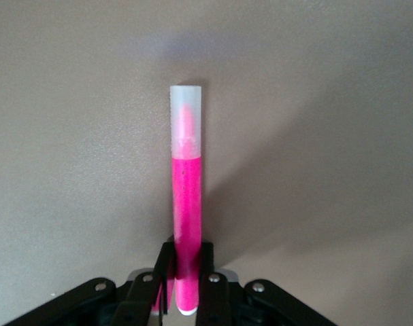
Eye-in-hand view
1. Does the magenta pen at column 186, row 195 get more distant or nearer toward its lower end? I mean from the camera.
more distant
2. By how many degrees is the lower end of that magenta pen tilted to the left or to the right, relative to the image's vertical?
0 degrees
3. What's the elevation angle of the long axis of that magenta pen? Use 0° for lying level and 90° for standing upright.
2 degrees
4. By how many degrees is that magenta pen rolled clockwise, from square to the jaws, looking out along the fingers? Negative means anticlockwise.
1
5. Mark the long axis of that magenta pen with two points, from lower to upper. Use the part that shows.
column 187, row 314 and column 186, row 85
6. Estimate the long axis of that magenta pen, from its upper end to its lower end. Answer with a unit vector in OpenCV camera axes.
x=-0.01, y=0.97, z=0.23
